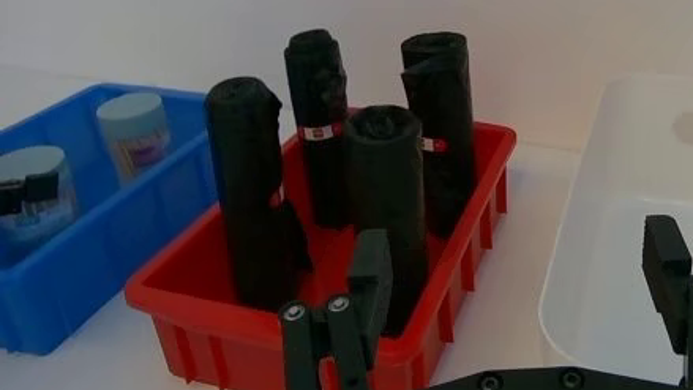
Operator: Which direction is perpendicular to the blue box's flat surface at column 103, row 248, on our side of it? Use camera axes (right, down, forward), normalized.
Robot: [0.90, 0.21, -0.39]
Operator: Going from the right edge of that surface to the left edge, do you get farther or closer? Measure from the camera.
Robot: closer
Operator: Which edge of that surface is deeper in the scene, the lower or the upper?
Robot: lower
